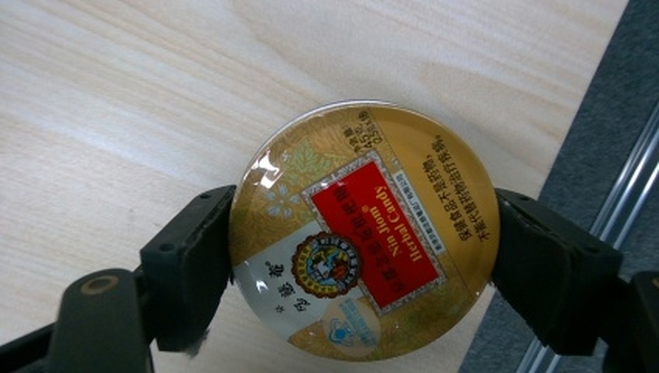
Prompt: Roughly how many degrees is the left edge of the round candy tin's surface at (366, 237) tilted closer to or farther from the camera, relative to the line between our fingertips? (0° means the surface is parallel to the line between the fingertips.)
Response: 2 degrees closer

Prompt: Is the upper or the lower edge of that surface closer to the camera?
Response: upper

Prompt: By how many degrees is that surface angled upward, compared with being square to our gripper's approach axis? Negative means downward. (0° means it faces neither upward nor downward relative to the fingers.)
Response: 8

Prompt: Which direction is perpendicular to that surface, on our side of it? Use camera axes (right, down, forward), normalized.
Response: x=0.05, y=0.18, z=-0.98

